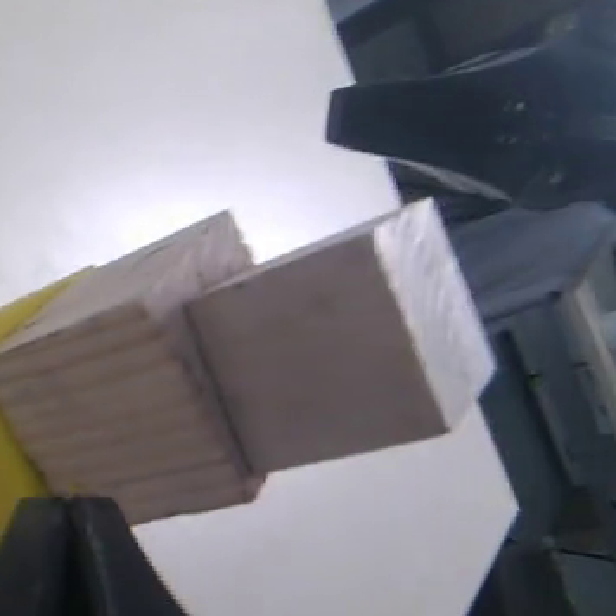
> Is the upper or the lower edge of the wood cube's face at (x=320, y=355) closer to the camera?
The upper edge
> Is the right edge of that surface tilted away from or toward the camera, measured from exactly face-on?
Toward the camera
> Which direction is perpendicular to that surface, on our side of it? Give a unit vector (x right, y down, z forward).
(-0.34, 0.21, -0.91)
